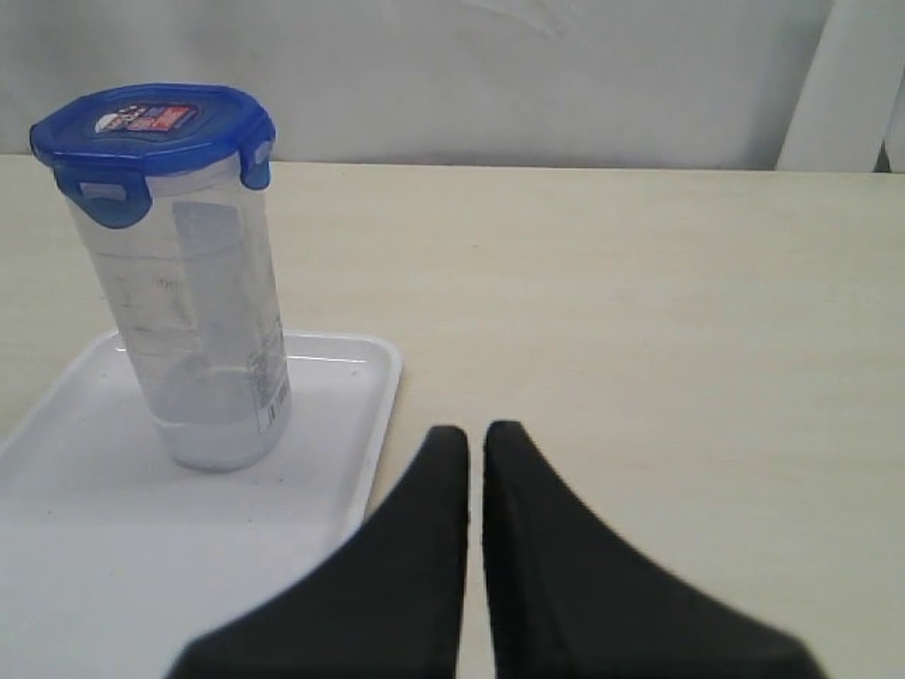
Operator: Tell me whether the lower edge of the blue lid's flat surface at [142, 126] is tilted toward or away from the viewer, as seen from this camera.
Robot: toward
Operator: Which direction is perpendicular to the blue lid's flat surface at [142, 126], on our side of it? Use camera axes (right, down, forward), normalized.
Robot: x=0.00, y=-0.79, z=-0.61
